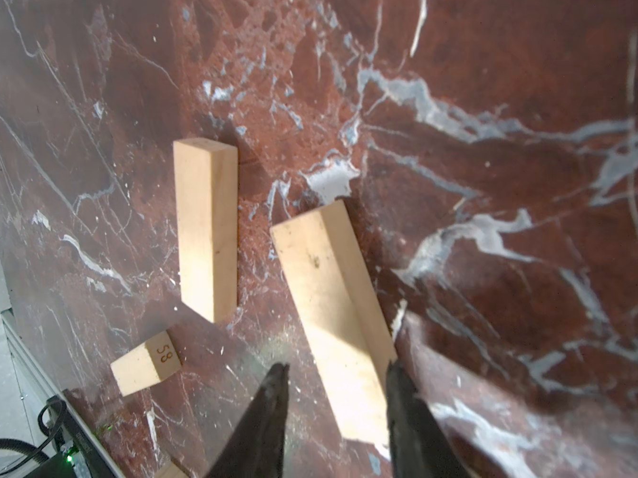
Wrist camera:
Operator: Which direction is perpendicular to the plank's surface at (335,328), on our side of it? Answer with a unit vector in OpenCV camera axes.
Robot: [-0.55, 0.29, -0.78]
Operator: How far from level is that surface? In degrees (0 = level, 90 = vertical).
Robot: 3°
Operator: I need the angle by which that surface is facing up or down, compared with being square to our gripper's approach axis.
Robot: up by 14°
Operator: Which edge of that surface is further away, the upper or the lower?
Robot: the lower edge
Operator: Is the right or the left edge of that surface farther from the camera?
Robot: the left edge
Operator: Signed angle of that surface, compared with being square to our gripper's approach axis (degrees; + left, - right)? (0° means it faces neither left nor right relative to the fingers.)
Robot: 32
